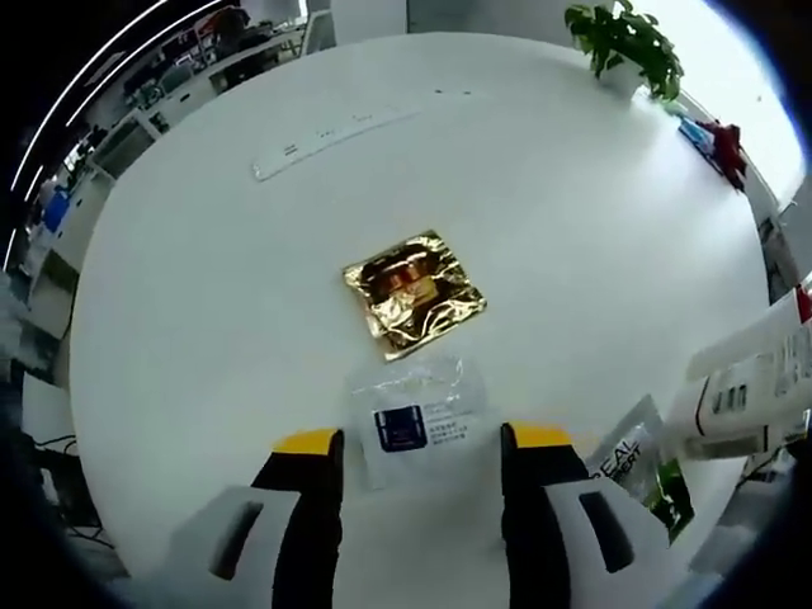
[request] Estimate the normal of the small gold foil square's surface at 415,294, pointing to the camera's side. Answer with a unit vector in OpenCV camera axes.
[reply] x=-0.05, y=-0.40, z=-0.92
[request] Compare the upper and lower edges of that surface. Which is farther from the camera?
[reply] the upper edge
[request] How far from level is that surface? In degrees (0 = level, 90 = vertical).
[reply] 0°
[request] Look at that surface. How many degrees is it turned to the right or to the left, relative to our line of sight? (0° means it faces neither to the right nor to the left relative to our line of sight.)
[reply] 1° to the left
